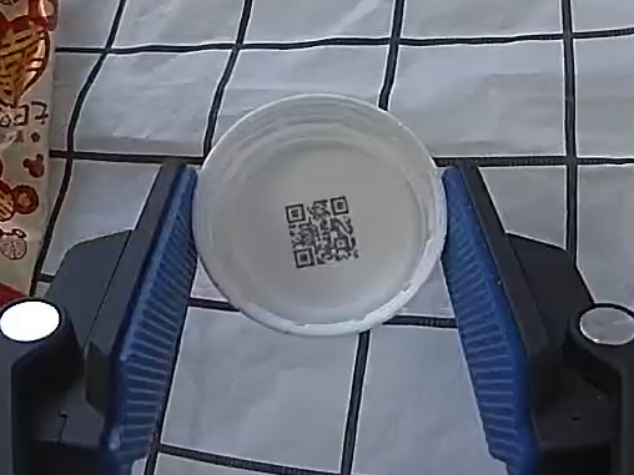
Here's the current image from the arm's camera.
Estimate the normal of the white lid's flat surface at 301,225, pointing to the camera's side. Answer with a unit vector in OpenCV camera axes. [-0.22, 0.06, -0.97]
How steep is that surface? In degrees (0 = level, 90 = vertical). 23 degrees
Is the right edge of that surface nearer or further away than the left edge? Nearer
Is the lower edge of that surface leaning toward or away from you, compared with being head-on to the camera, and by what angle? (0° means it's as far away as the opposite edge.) Away from me by 2 degrees
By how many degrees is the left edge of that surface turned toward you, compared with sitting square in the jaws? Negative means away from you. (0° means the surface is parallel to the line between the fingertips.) -13
